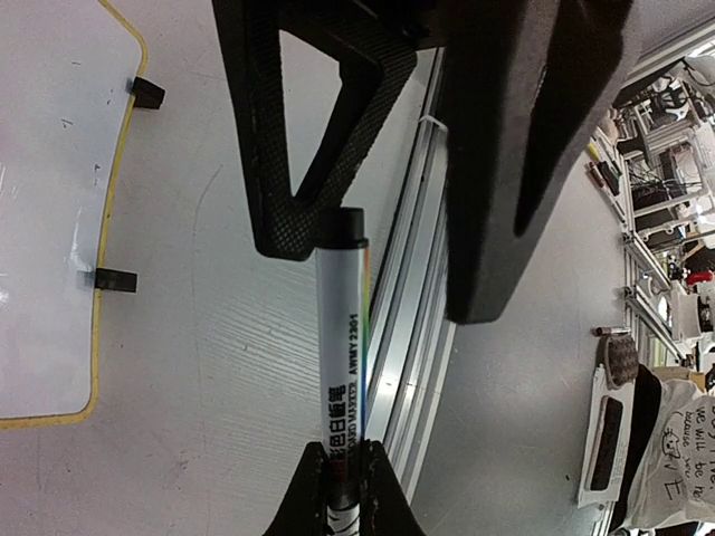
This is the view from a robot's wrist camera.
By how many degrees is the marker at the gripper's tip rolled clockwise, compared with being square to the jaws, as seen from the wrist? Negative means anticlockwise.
1
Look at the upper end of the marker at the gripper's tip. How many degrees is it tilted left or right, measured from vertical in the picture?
0 degrees.
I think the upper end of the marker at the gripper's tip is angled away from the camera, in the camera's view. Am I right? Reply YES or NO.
NO
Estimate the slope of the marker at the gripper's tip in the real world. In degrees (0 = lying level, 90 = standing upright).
23 degrees.
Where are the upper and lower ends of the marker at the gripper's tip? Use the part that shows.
(x=344, y=208) and (x=343, y=535)
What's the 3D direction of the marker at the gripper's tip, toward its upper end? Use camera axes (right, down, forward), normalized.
(0.01, -0.98, -0.21)
